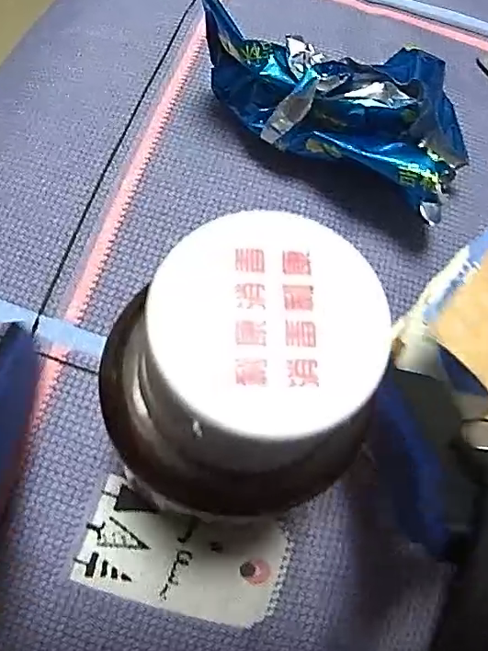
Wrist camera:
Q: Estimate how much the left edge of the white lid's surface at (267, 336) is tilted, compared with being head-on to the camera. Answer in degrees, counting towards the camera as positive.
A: 11
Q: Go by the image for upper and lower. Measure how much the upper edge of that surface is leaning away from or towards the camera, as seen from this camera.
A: 18° away
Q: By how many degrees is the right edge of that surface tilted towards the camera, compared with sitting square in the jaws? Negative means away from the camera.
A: -3
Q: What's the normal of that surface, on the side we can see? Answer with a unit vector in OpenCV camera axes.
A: [0.15, -0.32, -0.93]
